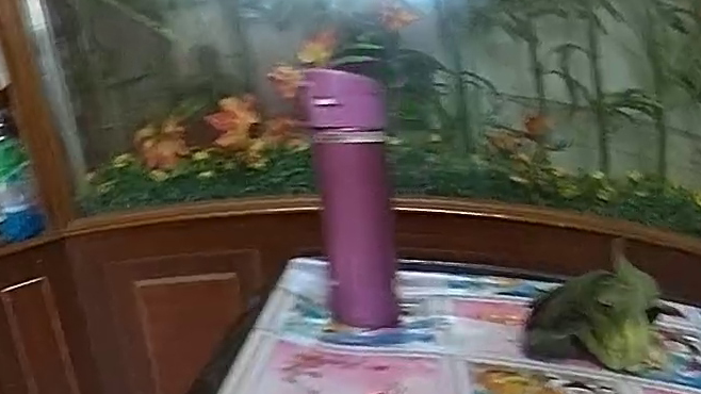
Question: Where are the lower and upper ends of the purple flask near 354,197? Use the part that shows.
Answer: 364,328 and 336,68

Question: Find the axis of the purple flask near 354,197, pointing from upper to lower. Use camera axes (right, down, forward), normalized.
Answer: [0.06, 0.98, 0.17]

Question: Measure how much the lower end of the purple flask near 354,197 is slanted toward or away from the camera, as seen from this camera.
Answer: 10 deg away

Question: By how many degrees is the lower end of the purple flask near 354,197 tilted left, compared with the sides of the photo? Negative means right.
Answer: -6

